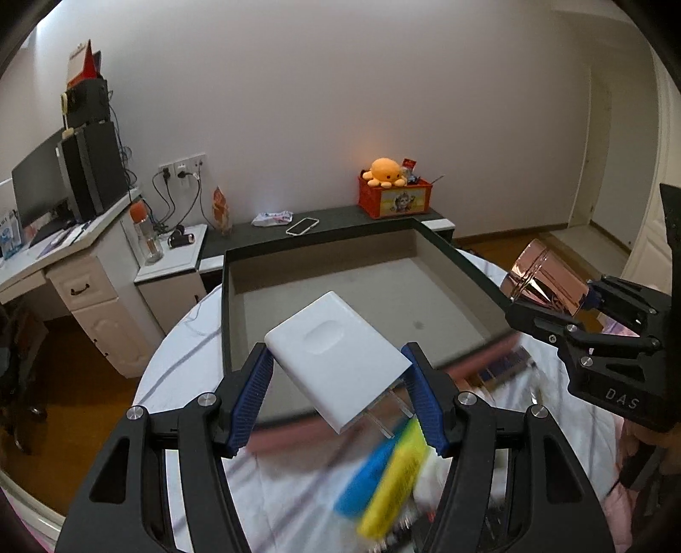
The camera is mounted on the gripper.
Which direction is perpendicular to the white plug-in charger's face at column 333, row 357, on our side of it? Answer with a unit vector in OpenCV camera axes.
x=0.02, y=-0.69, z=-0.73
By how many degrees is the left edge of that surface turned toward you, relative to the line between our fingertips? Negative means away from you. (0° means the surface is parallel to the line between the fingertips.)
-1
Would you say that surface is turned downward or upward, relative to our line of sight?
Upward
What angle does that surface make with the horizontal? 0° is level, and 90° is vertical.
10°
